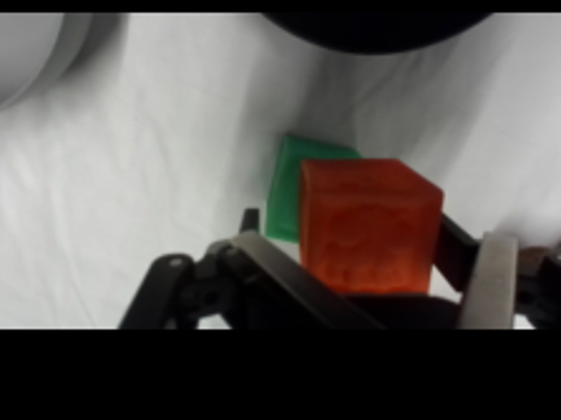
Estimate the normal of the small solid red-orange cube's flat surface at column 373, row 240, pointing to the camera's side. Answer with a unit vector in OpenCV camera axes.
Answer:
(-0.01, 0.26, -0.97)
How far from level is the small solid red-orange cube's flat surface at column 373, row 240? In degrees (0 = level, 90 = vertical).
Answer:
9 degrees
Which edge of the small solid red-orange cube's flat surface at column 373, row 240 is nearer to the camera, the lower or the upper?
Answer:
upper
